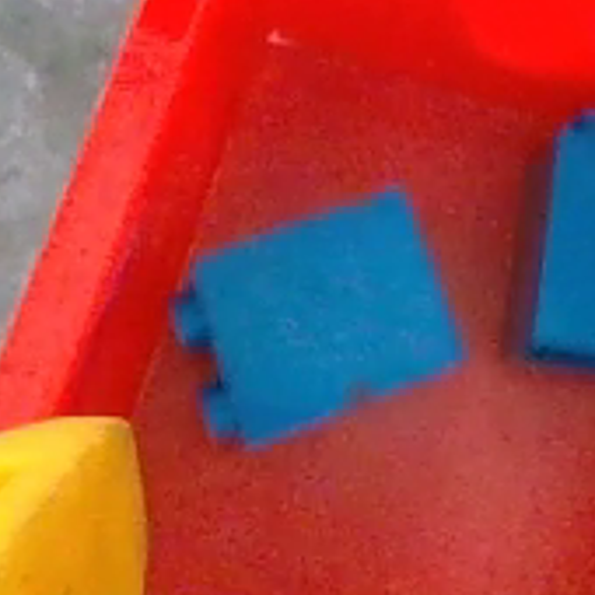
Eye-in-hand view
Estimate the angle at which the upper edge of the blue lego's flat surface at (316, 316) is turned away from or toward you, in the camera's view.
Away by 4 degrees.
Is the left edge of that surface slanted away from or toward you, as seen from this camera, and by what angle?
Toward by 2 degrees.
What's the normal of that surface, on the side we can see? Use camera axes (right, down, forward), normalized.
(0.03, -0.08, -1.00)
